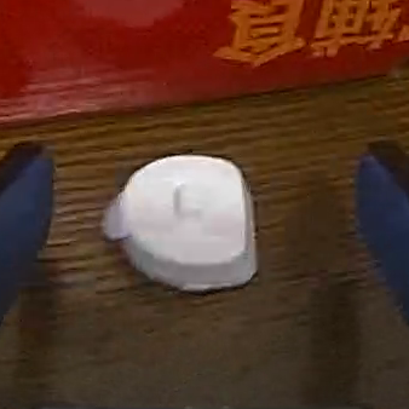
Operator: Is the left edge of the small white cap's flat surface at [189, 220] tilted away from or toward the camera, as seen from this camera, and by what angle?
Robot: toward by 3°
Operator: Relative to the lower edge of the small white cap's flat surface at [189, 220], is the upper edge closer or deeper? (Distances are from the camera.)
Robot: deeper
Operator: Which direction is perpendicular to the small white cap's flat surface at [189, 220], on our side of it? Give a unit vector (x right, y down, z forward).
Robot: [0.06, -0.51, -0.86]
